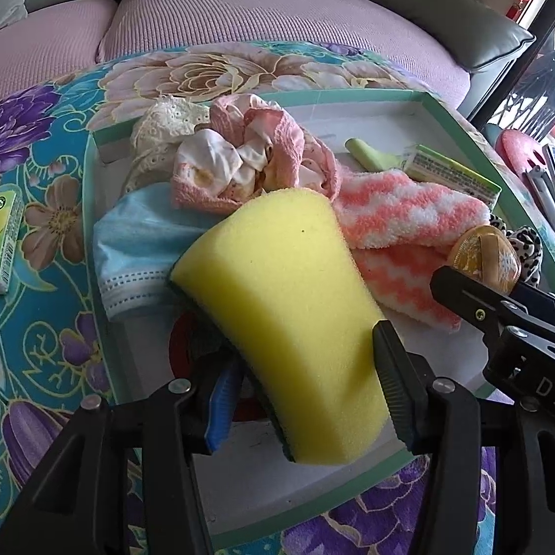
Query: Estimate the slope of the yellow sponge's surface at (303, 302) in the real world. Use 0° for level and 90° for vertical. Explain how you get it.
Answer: Normal (right, down, forward): [0.54, -0.27, -0.80]
Up: [0.15, -0.40, -0.90]
Result: 25°
